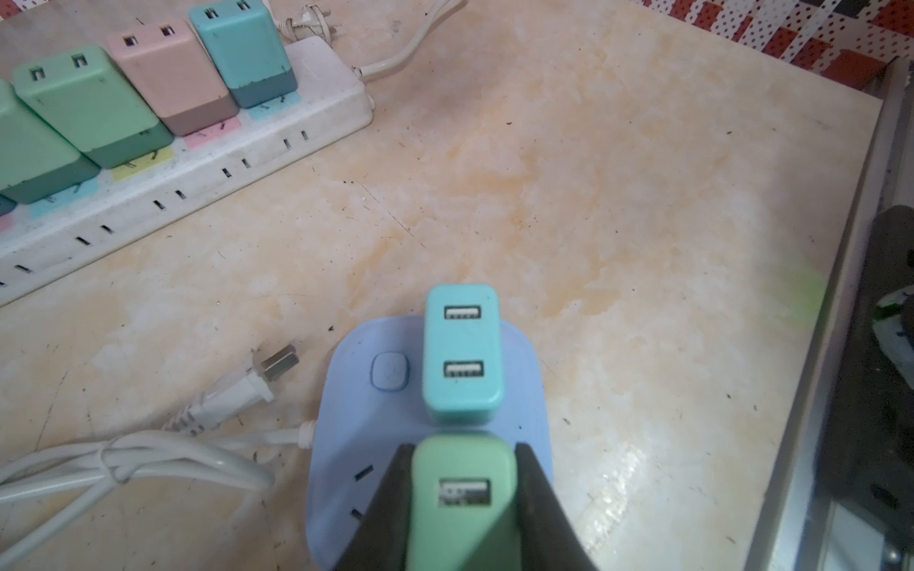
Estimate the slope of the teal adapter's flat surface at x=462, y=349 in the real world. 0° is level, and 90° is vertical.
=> 3°
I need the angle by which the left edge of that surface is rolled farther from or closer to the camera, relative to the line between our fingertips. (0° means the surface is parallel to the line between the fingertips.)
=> Closer to the camera by 3°
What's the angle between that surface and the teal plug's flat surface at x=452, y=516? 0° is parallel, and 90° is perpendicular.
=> 8°
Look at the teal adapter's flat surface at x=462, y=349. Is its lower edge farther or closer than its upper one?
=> Closer
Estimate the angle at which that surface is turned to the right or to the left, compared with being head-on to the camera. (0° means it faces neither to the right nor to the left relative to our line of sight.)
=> To the right by 3°
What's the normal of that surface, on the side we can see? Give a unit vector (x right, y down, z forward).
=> x=0.03, y=-0.47, z=-0.88
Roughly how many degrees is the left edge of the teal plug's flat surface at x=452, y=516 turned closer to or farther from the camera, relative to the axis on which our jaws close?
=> 0°
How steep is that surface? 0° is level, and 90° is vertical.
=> 7°
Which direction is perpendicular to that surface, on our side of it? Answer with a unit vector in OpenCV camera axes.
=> x=0.00, y=-0.34, z=-0.94
